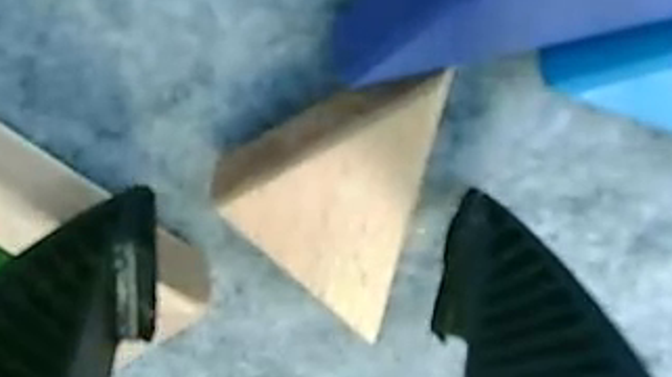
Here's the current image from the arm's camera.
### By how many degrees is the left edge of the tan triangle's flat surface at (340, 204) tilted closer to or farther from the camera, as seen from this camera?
Closer by 2 degrees.

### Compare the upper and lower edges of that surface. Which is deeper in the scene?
Lower.

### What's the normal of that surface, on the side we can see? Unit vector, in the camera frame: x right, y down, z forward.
x=0.02, y=0.72, z=-0.70

